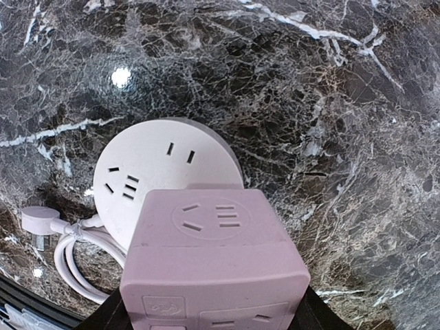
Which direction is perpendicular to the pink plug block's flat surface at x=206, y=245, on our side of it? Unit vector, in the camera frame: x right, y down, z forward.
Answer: [0.06, -0.91, -0.40]
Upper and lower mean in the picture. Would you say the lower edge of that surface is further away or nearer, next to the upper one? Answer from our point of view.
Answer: nearer
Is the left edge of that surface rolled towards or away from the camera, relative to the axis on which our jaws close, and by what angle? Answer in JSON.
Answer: {"direction": "towards", "degrees": 3}
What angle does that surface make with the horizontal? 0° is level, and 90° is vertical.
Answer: 80°
